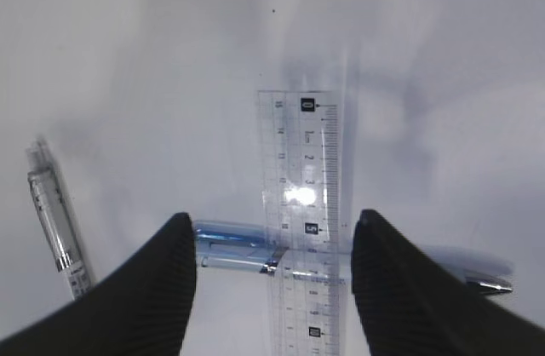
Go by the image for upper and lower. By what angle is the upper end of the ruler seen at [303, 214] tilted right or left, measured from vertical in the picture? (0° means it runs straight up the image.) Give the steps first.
Ends: upper [297, 90]; lower [309, 355]
Result: 2° left
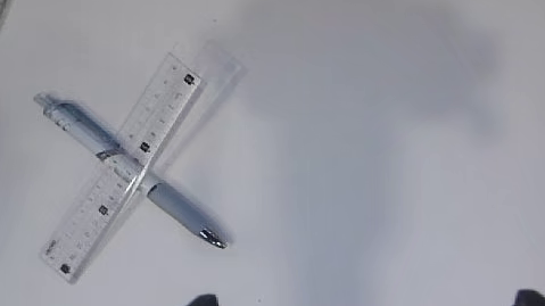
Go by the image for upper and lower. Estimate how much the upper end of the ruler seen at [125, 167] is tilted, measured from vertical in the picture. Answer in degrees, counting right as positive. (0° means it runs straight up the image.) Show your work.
Ends: upper [189, 65]; lower [57, 276]
Result: 32
